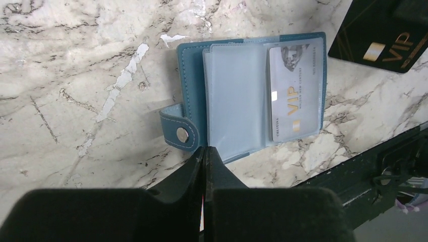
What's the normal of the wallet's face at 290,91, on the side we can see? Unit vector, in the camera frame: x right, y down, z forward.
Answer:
[0.44, 0.21, -0.88]
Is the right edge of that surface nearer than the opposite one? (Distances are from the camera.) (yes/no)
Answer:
no
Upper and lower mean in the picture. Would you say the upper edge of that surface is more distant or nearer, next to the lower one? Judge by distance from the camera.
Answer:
nearer
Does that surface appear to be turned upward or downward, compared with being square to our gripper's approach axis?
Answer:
upward
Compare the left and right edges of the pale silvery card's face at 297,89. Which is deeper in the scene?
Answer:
the right edge
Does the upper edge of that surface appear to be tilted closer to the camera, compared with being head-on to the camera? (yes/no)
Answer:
yes
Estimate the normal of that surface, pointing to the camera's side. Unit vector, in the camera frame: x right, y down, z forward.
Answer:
[0.40, 0.23, -0.89]
